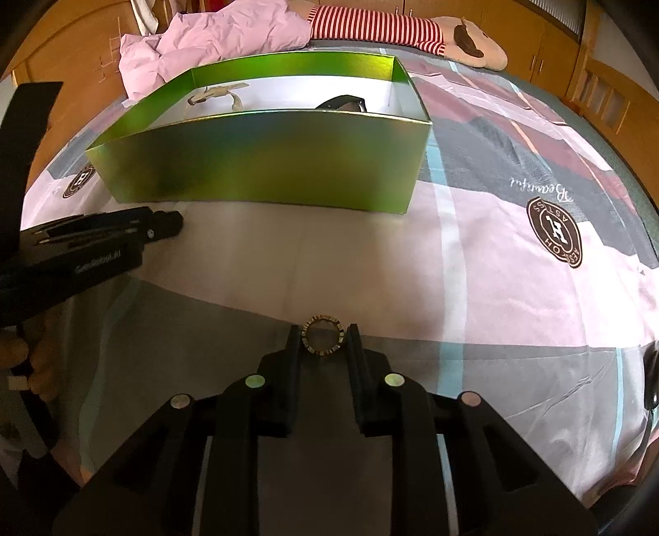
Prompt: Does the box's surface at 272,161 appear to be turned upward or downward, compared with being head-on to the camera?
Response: Downward.

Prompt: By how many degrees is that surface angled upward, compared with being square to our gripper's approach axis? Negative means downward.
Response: -44

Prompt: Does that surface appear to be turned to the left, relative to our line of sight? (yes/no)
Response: Yes.

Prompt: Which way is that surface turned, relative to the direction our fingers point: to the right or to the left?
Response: To the left.

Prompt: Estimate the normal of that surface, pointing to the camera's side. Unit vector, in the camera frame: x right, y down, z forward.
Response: (-0.12, 0.85, -0.52)

